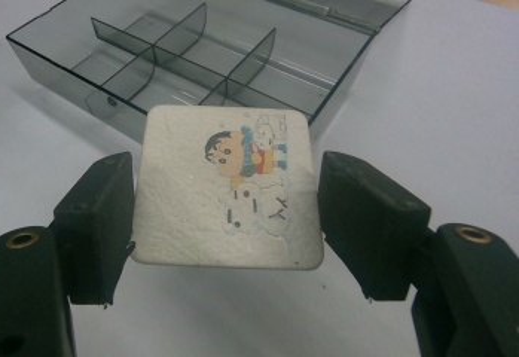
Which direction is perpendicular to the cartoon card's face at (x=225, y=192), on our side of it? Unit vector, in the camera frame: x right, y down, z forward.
x=0.14, y=-0.39, z=-0.91
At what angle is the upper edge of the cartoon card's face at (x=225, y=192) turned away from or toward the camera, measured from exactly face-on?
21 degrees away
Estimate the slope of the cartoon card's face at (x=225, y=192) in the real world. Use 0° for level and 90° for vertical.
9 degrees
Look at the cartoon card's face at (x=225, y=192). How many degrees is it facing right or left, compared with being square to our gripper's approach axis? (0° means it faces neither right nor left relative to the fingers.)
2 degrees left
